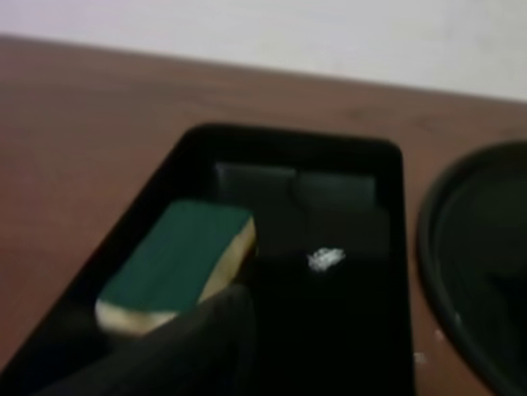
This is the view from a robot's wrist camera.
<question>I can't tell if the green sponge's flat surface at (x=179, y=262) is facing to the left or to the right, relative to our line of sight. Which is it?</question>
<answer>left</answer>
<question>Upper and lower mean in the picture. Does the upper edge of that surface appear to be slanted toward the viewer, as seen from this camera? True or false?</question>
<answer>false</answer>
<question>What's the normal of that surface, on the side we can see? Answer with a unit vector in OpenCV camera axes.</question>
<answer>x=-0.09, y=-0.74, z=-0.66</answer>
